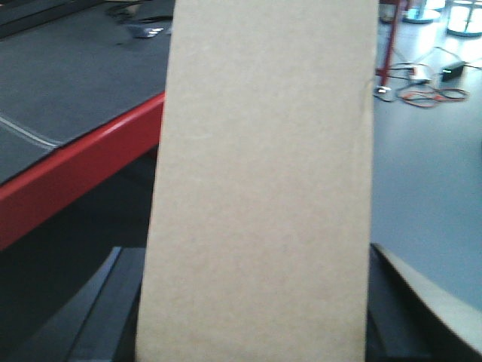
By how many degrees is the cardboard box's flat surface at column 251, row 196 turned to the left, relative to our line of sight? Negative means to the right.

2

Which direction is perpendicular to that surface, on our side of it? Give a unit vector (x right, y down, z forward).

x=-0.06, y=-0.14, z=-0.99

